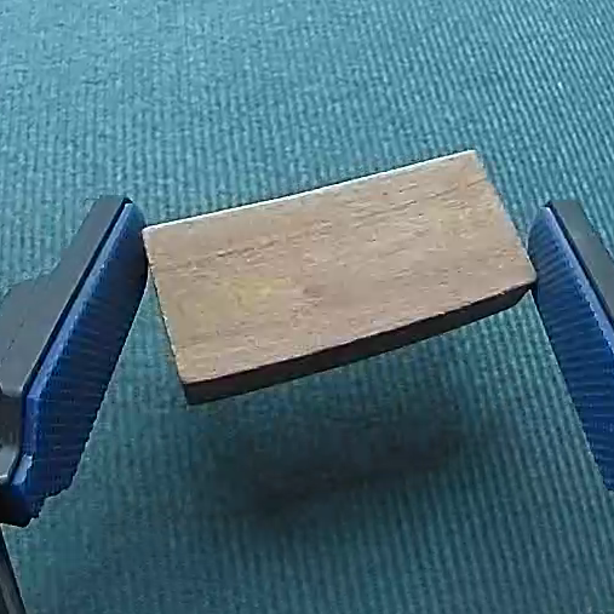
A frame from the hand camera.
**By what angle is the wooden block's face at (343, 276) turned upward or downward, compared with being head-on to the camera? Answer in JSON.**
{"direction": "up", "degrees": 22}

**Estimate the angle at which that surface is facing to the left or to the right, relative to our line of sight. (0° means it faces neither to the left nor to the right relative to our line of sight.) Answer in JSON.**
{"direction": "right", "degrees": 3}

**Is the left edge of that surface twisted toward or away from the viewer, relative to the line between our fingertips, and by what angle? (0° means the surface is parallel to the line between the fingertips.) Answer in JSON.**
{"direction": "toward", "degrees": 2}

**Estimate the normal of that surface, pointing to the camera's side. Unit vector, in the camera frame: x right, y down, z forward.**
(0.01, -0.34, -0.94)

